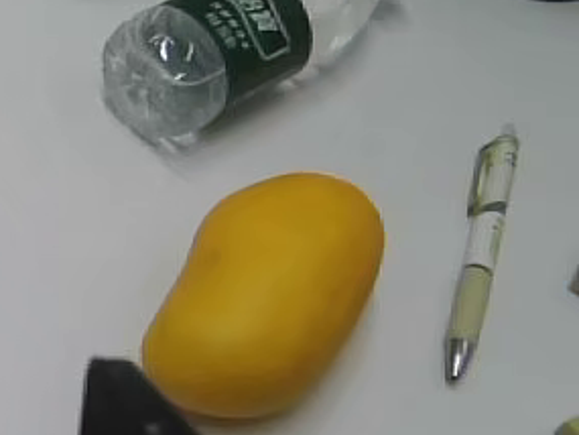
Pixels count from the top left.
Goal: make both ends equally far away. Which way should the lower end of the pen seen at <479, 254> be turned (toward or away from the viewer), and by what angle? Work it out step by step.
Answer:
Ends: lower <455, 384>; upper <504, 124>
Axis, upper to lower (right, down, forward): x=-0.24, y=0.70, z=-0.67
Result: turn it away from the viewer by 43 degrees
